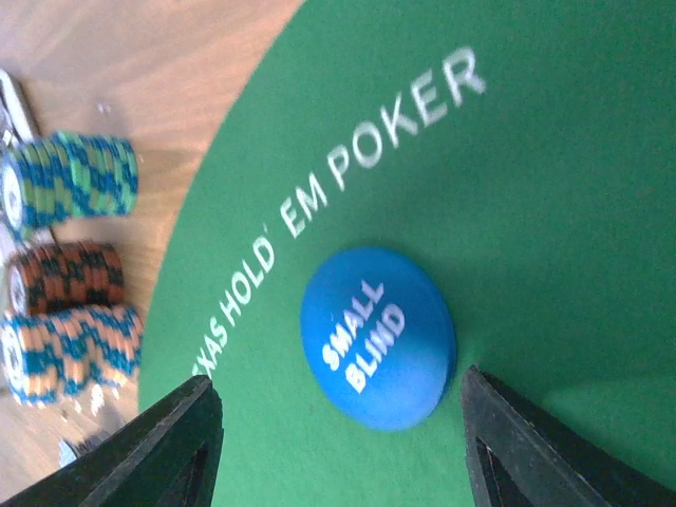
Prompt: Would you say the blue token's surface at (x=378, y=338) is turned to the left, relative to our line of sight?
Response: Yes.

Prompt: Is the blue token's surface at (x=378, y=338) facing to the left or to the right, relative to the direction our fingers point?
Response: To the left.

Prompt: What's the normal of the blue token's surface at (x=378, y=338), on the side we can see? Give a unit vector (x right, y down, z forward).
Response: x=-0.63, y=0.07, z=-0.78

